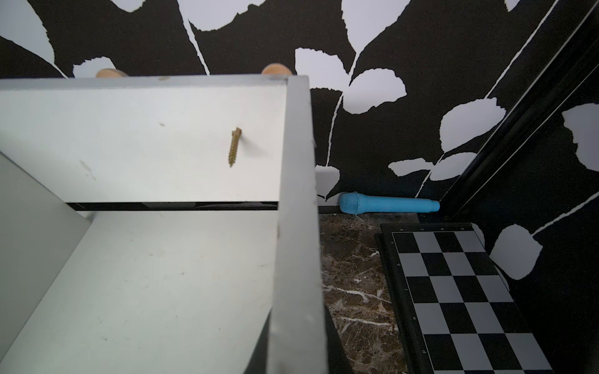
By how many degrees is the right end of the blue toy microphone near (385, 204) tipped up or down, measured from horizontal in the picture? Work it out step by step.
Ends: right (439, 207); left (338, 203)
Result: down by 2°
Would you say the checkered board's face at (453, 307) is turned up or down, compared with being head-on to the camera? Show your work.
Normal (right, down, forward): x=-0.01, y=-0.64, z=-0.77
Result: up
